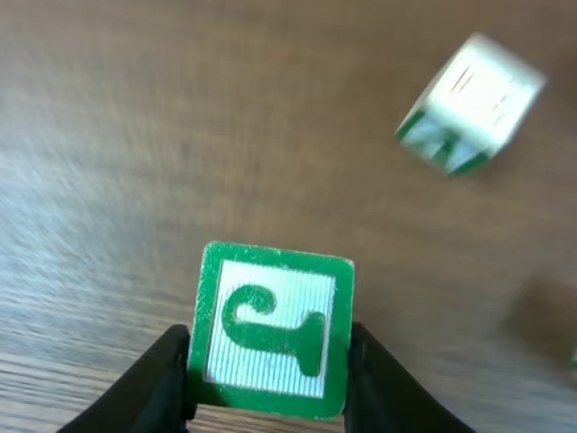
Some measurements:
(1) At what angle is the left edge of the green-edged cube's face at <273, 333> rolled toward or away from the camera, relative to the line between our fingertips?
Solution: 0 degrees
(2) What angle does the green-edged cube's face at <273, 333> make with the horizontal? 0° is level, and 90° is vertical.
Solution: 4 degrees
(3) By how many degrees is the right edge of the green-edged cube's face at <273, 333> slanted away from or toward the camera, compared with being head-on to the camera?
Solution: away by 1 degree
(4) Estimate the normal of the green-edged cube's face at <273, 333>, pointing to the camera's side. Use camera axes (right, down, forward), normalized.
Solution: (0.06, -0.22, -0.97)
